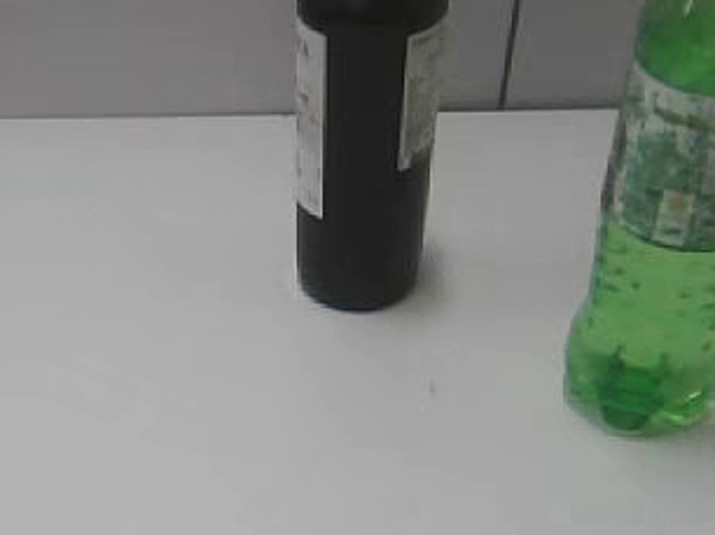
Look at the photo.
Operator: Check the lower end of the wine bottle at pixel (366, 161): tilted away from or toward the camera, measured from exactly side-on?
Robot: Away
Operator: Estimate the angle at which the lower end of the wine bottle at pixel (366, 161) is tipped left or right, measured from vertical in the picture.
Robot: 3 degrees left
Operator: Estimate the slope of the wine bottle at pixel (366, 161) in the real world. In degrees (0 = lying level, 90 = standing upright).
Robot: 87 degrees
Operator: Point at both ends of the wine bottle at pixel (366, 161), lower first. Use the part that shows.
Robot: (357, 309) and (375, 0)
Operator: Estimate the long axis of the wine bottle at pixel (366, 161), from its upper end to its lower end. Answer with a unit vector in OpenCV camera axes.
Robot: [-0.03, 0.82, 0.57]
